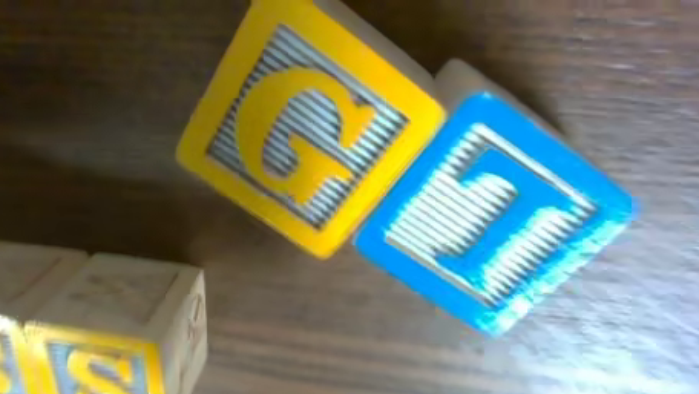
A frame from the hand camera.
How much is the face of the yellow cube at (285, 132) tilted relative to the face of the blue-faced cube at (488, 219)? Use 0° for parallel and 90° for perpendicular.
1 degree
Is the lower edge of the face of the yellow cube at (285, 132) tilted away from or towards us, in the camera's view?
away
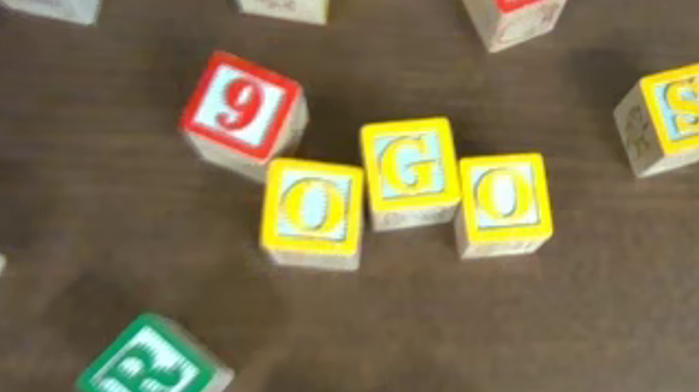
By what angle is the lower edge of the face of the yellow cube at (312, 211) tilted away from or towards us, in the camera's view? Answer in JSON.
{"direction": "towards", "degrees": 14}
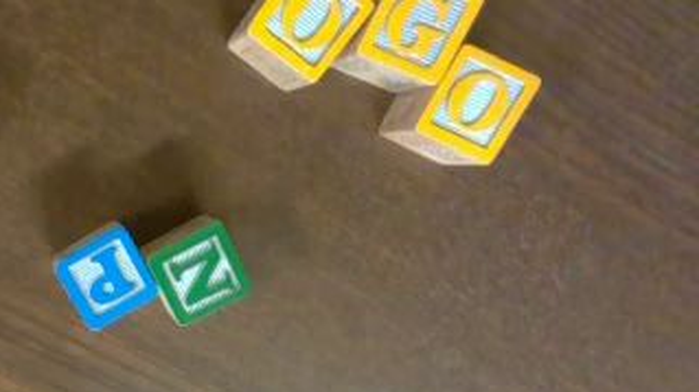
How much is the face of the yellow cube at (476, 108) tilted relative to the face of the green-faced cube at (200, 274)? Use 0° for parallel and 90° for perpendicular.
1 degree
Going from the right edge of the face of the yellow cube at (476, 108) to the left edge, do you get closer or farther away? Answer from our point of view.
closer
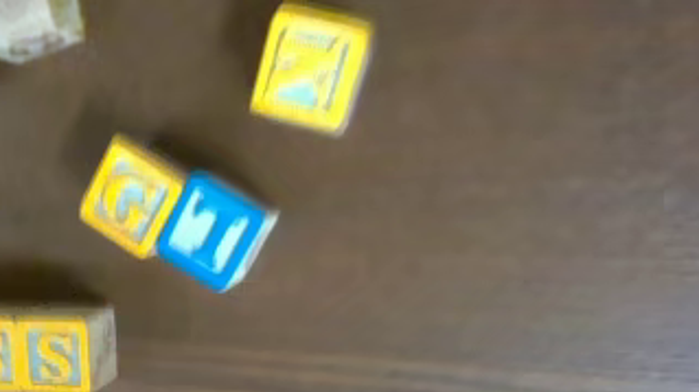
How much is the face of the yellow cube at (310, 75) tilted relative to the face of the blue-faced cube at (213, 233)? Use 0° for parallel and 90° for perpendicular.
1 degree
